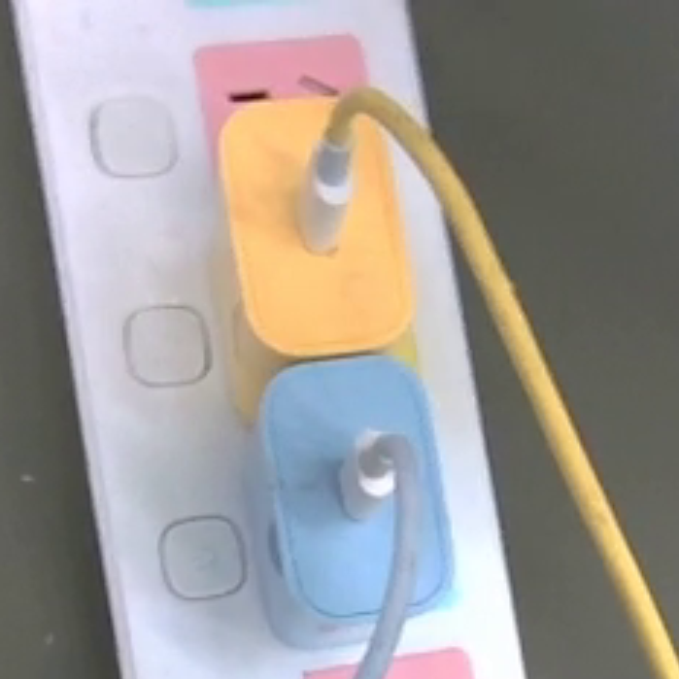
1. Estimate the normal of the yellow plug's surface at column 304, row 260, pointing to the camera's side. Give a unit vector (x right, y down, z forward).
(0.14, -0.34, -0.93)
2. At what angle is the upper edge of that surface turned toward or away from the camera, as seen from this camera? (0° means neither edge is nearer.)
24 degrees away from the camera.
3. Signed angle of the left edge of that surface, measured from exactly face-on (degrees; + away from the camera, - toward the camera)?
-7
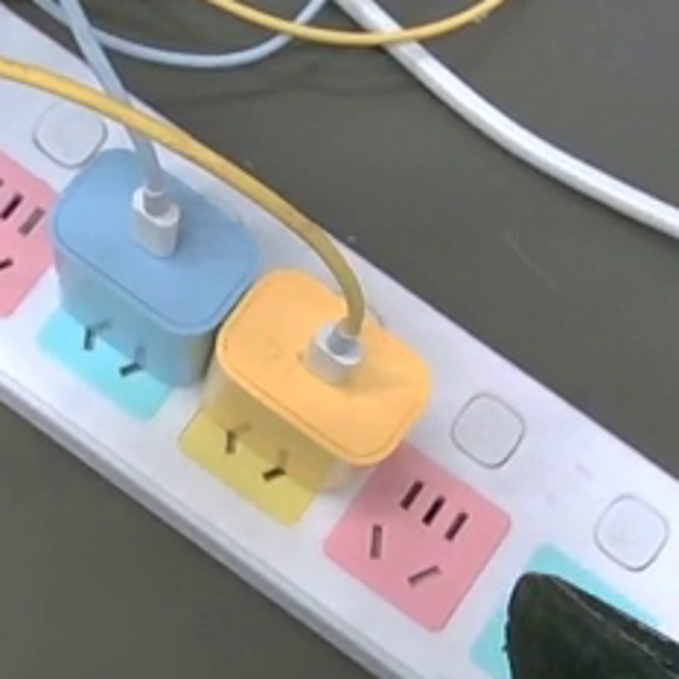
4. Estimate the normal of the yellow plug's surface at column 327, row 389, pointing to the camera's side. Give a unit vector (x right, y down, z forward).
(0.17, -0.29, -0.94)
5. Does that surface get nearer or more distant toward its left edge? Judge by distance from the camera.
Nearer.
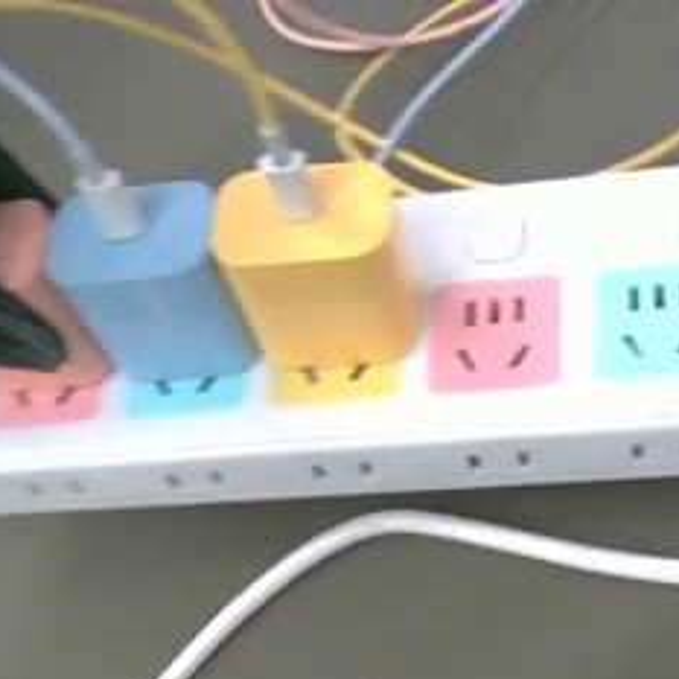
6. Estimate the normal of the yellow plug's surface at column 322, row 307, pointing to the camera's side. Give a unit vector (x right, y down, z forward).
(-0.04, 0.79, -0.61)
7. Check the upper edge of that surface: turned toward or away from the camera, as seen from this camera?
Toward the camera.
